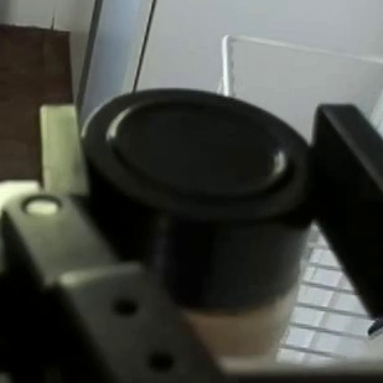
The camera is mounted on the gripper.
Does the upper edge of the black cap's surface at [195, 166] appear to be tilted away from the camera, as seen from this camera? yep
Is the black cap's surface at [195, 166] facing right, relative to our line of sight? yep
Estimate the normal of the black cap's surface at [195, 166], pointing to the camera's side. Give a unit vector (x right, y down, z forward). x=0.18, y=-0.82, z=-0.55
